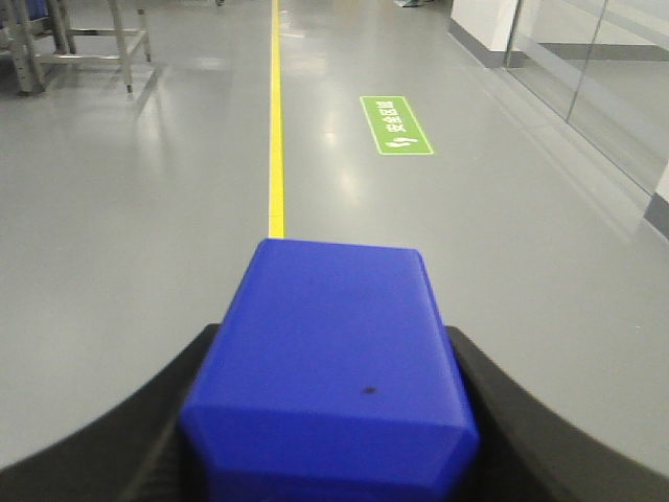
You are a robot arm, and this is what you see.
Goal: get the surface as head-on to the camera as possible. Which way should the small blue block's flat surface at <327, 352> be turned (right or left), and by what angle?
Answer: turn it 4° left
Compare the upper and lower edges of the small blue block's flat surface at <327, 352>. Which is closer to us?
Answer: the lower edge
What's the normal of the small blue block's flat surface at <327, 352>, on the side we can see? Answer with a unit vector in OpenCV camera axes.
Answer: x=0.05, y=-0.94, z=-0.35
